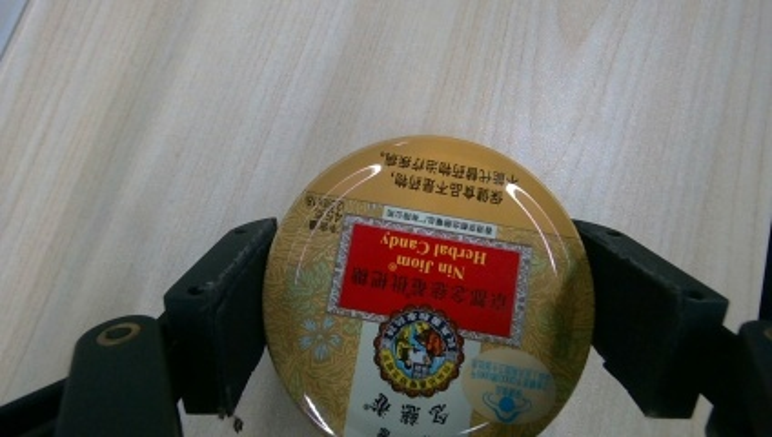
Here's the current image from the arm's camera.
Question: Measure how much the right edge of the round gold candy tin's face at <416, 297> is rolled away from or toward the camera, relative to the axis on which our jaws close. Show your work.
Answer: Normal (right, down, forward): x=0.00, y=-0.13, z=-0.99
Line between the fingertips: x=1.00, y=0.00, z=0.00
Result: 0 deg

